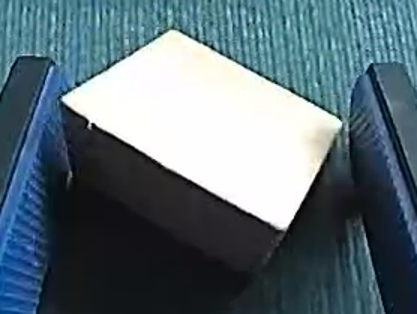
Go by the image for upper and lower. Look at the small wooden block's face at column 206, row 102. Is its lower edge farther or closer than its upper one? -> Closer.
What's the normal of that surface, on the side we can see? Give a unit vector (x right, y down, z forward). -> x=0.19, y=-0.71, z=-0.68
